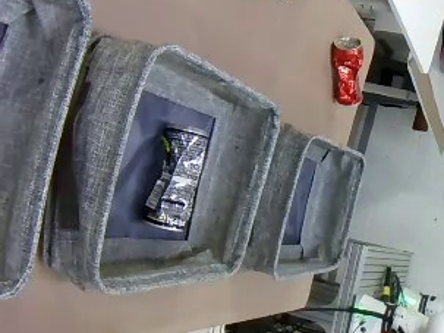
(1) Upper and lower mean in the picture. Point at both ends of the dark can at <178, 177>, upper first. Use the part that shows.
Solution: <194, 127> and <165, 228>
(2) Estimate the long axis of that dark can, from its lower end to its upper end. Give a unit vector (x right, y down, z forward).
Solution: x=0.29, y=-0.96, z=0.01
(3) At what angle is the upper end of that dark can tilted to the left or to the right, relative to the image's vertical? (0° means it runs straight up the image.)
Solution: 16° to the right
